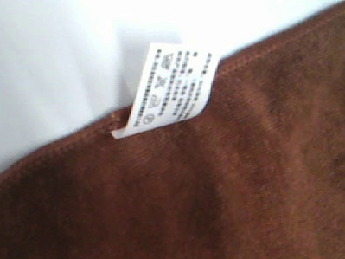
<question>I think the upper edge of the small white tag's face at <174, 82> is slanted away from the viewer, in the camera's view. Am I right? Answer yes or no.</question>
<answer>No.</answer>
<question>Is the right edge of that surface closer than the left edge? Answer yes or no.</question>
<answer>No.</answer>
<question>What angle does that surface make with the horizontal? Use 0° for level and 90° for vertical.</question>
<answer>30°.</answer>
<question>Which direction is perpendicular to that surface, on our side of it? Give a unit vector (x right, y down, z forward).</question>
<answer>(0.58, 0.44, -0.68)</answer>
